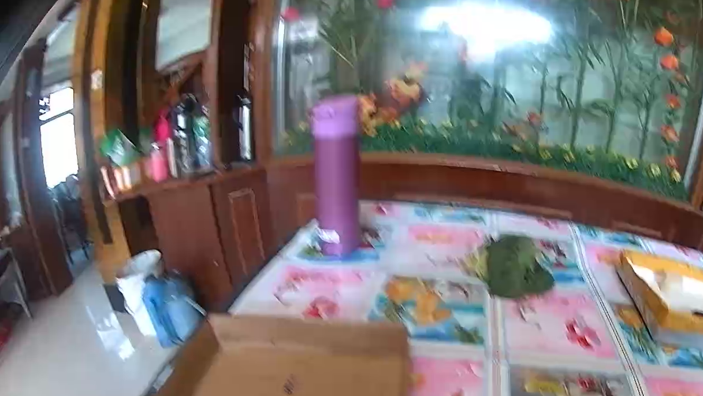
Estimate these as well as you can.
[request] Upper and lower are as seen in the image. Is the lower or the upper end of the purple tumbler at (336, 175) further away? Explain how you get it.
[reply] Ends: upper (335, 96); lower (342, 255)
Axis, lower to upper (right, down, forward): [-0.07, -0.95, -0.29]
Result: the lower end
